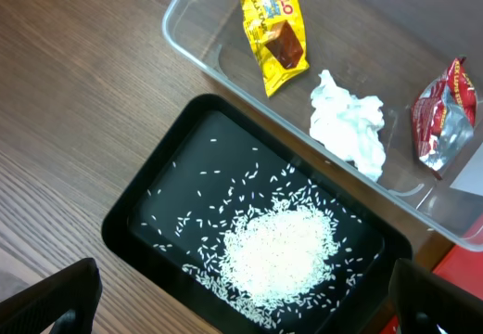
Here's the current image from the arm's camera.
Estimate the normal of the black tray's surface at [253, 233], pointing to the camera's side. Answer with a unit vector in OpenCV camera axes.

x=-0.05, y=0.04, z=-1.00

